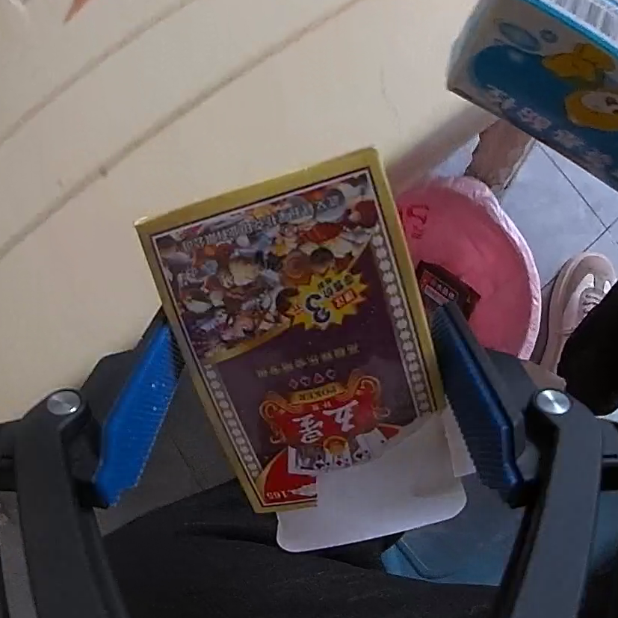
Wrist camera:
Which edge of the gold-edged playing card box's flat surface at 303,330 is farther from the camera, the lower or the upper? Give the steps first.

Normal (right, down, forward): x=-0.04, y=0.29, z=-0.96
Result: Lower.

